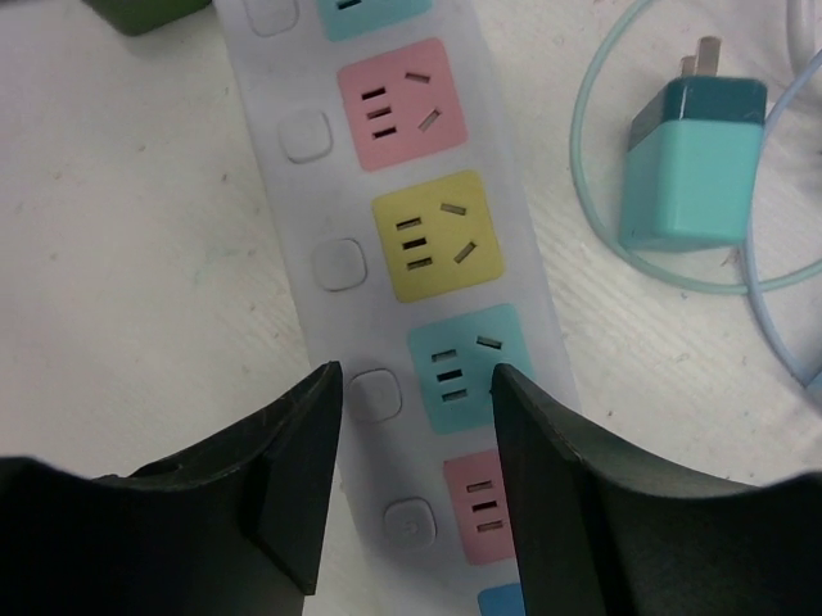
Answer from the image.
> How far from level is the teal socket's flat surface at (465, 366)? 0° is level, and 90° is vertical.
3 degrees
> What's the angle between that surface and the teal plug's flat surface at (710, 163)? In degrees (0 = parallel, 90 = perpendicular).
6 degrees
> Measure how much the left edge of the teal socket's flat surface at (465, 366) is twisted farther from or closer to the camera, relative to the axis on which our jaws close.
farther by 5 degrees
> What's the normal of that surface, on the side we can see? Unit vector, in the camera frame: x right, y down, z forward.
x=-0.11, y=-0.03, z=-0.99
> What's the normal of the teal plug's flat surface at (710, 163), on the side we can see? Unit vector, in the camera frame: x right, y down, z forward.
x=-0.15, y=0.07, z=-0.99
